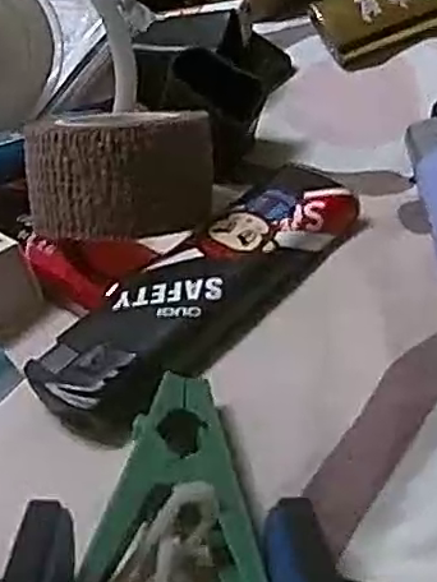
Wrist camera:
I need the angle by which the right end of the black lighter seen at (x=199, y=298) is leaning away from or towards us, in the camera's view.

21° away

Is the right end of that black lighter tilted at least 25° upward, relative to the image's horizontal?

Yes

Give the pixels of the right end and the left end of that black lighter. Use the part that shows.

(x=346, y=182) and (x=51, y=413)

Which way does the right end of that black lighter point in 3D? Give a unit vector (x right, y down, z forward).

(0.73, -0.58, 0.36)

